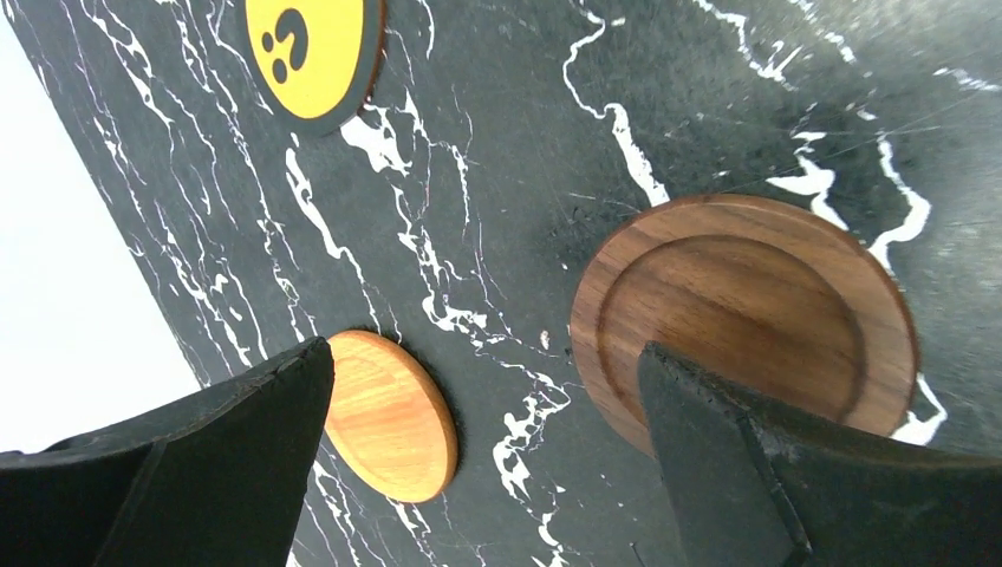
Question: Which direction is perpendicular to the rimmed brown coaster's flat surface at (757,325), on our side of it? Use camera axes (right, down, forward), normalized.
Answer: (-0.54, 0.31, -0.79)

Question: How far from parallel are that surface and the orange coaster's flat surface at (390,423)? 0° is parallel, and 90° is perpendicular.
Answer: 1 degree

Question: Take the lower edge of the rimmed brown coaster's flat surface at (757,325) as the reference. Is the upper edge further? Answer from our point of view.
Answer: No

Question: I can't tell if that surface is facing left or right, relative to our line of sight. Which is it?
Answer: Left

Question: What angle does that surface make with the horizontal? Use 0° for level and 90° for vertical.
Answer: 1 degree

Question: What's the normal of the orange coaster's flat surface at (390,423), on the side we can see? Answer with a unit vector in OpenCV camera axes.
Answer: (-0.54, 0.30, -0.79)

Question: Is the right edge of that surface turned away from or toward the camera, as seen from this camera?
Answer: Toward

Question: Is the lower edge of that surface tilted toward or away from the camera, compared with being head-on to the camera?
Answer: Away

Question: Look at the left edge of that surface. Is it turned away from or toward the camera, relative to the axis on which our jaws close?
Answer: Away

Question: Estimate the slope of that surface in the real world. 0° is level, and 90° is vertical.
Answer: 1 degree

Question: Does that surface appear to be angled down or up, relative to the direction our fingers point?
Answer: Up

